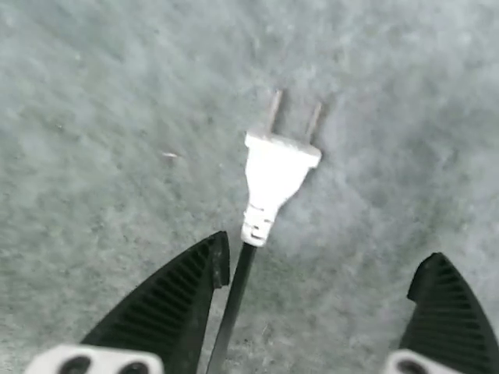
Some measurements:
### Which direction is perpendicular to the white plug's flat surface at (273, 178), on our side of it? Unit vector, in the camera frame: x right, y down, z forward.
x=-0.09, y=0.45, z=-0.89

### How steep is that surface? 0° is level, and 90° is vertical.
7°

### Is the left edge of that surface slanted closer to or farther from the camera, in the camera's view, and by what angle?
farther from the camera by 2°

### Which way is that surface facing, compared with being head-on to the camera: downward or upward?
downward

